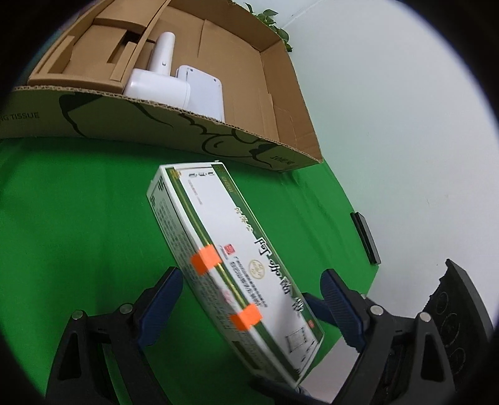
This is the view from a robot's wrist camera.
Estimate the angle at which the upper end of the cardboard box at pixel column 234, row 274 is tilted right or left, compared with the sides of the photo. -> 30 degrees left
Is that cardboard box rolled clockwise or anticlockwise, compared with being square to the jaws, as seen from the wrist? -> anticlockwise
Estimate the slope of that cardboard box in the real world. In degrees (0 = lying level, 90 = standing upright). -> 0 degrees
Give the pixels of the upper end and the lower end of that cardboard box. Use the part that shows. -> column 175, row 158 and column 305, row 380
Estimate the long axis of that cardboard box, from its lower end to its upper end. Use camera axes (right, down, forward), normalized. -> [-0.49, -0.85, 0.19]
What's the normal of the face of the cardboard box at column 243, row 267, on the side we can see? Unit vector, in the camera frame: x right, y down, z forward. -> [0.59, -0.49, -0.64]
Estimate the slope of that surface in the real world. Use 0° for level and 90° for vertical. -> 3 degrees
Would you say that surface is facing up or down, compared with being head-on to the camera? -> up
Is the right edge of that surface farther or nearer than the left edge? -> farther
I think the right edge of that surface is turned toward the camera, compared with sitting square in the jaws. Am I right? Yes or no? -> no
